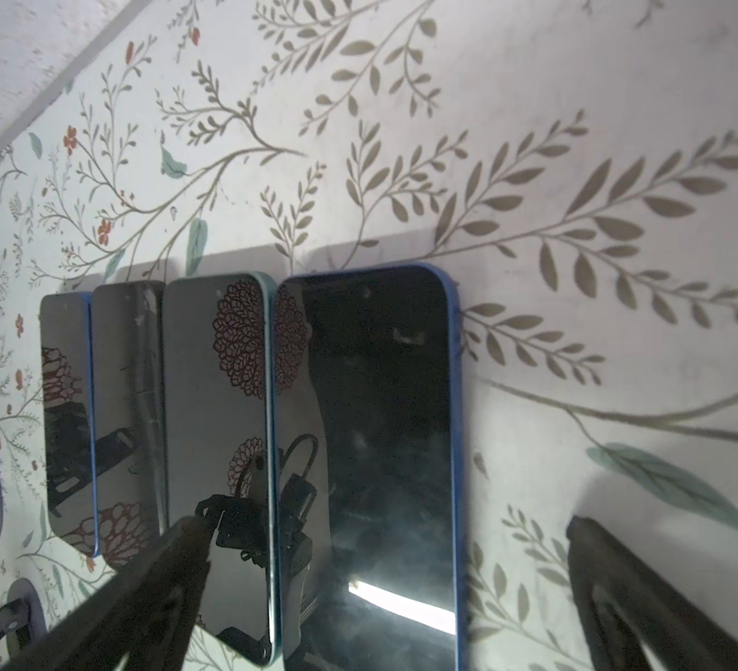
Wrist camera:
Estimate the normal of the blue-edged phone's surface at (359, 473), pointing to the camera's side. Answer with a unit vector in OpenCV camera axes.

x=-0.55, y=0.05, z=-0.83

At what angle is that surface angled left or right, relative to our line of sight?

left by 37°

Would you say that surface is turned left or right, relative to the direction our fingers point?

left

